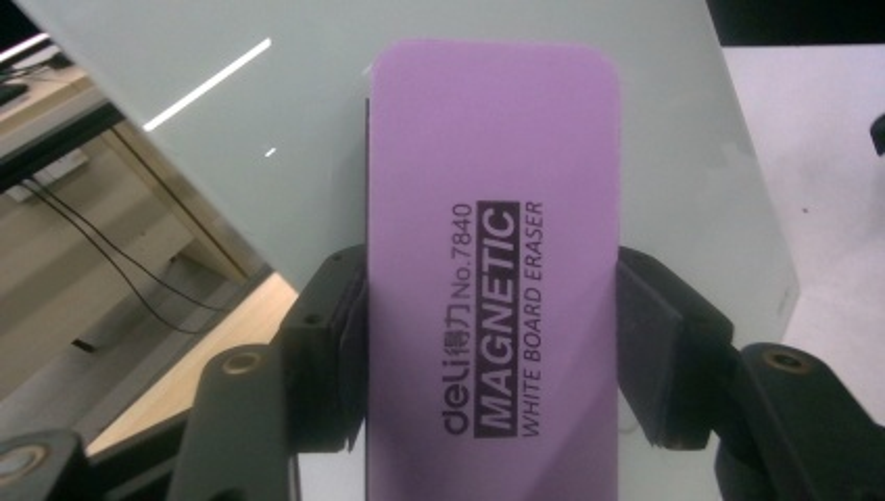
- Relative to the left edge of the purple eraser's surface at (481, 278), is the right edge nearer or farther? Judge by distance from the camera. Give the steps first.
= Normal (right, down, forward): (0.09, -0.02, -1.00)
Result: farther
